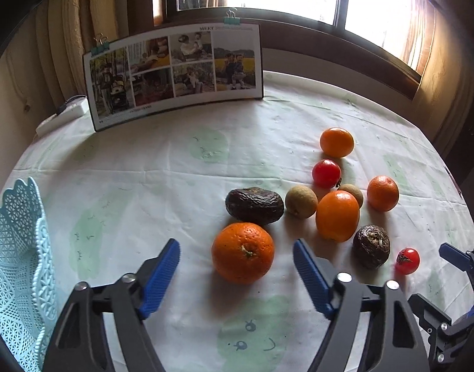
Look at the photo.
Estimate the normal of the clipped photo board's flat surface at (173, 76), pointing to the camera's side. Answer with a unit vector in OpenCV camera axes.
(0.30, 0.51, -0.81)
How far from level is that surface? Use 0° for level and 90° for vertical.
72°.
